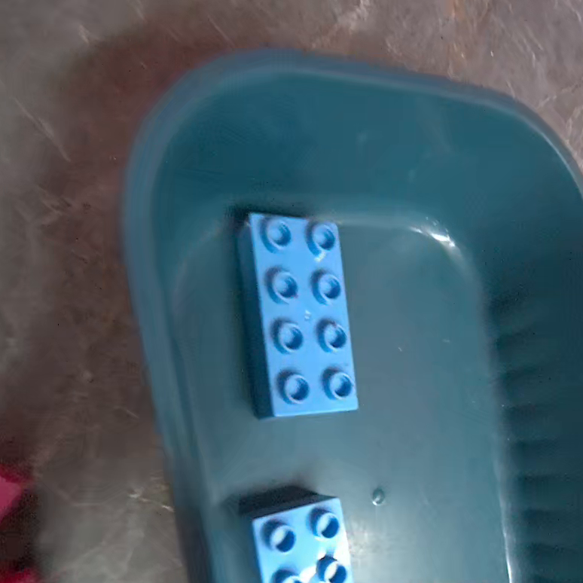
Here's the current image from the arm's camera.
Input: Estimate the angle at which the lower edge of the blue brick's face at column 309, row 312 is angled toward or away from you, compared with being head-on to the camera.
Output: toward me by 16 degrees
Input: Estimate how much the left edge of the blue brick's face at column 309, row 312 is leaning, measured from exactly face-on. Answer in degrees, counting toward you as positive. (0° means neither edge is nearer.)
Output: 21
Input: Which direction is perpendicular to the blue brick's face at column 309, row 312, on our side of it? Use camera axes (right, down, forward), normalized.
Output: [0.31, -0.28, -0.91]
